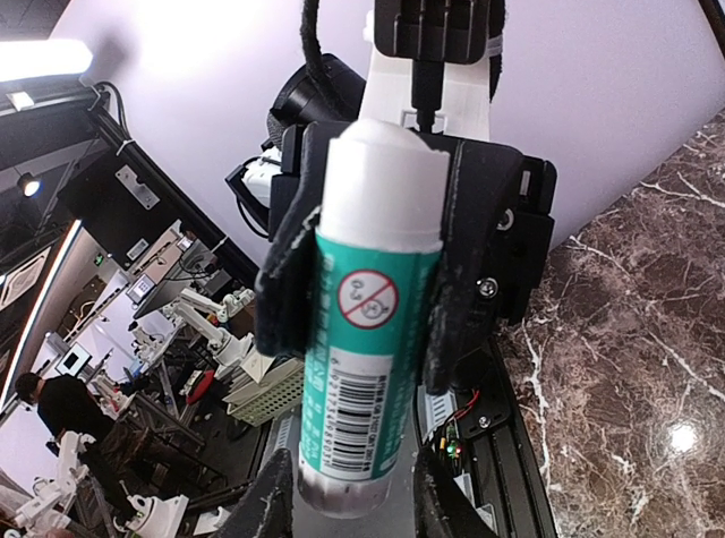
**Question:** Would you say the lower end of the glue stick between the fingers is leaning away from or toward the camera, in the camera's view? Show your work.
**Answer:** Ends: lower (340, 518); upper (389, 122)
Axis, upper to lower (right, down, forward): x=-0.10, y=0.95, z=0.29
Result: Away.

